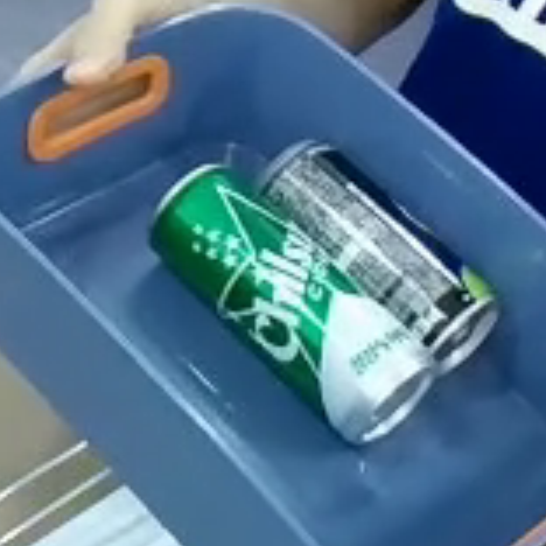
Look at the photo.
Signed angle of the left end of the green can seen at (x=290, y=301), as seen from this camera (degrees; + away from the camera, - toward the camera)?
21

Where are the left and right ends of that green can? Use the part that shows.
(x=168, y=191) and (x=408, y=414)

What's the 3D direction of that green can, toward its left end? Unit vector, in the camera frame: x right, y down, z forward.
[-0.68, -0.63, 0.38]

